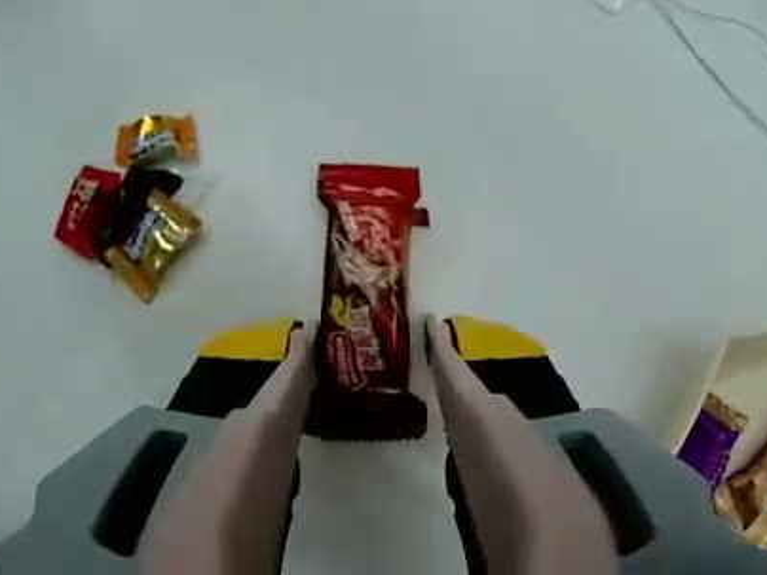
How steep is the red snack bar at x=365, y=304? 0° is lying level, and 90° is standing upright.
1°

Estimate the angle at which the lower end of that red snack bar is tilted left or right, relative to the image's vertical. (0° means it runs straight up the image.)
2° left

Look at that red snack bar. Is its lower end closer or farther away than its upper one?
Closer

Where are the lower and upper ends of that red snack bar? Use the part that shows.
x=359, y=440 and x=370, y=167

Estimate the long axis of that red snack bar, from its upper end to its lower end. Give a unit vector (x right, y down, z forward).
[-0.02, 0.97, -0.23]

